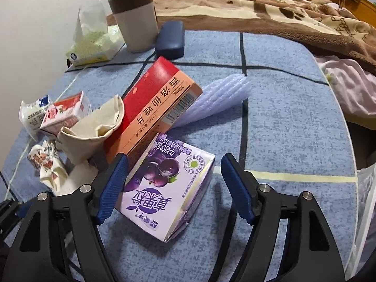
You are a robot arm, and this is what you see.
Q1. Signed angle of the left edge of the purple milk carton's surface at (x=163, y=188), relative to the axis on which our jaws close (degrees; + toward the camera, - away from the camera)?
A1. -7

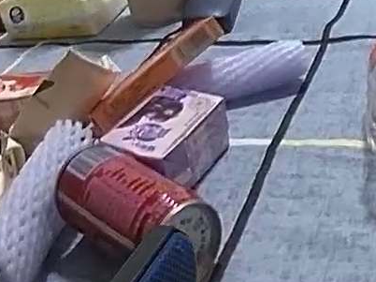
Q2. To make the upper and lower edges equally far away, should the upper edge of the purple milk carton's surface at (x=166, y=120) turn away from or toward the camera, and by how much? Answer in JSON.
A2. {"turn": "toward", "degrees": 56}

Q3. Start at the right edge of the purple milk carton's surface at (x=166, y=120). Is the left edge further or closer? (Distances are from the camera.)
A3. further

